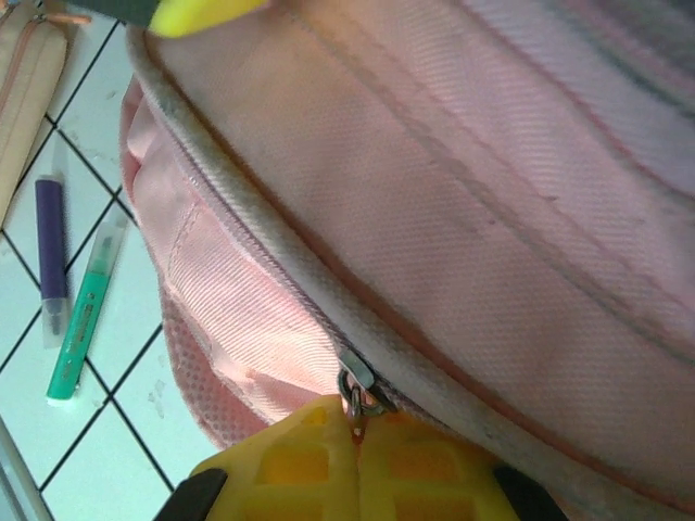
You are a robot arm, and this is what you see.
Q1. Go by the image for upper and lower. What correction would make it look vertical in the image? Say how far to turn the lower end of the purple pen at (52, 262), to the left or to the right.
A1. Turn it to the left by 2 degrees.

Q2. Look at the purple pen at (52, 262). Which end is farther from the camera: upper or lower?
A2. The upper end.

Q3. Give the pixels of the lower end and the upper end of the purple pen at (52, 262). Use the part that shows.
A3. (56, 347) and (49, 176)

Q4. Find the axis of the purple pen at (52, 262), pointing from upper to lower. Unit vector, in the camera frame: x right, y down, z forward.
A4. x=0.16, y=0.97, z=-0.18

